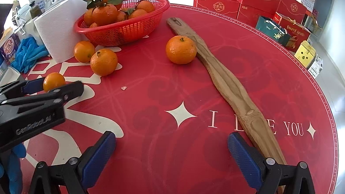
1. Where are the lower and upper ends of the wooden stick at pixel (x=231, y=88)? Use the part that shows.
(x=276, y=170) and (x=171, y=15)
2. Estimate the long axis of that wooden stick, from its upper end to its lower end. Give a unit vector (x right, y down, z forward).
x=0.33, y=0.78, z=-0.53
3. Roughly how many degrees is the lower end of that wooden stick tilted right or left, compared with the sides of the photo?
34° right
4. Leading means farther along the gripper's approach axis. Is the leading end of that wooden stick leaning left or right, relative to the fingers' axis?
left
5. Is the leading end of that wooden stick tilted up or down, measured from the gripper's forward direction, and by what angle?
39° up
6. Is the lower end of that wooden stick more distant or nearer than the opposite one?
nearer
